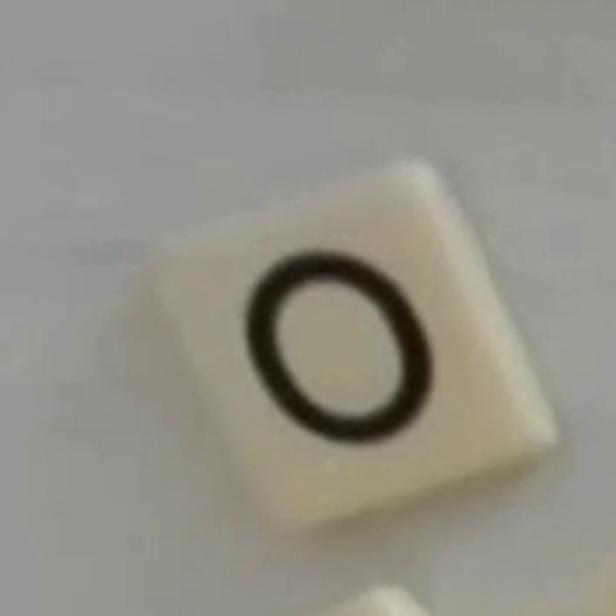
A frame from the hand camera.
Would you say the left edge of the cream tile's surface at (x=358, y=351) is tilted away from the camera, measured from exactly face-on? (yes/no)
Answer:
Yes
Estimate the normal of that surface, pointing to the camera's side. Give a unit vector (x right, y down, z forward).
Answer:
x=-0.41, y=0.02, z=-0.91
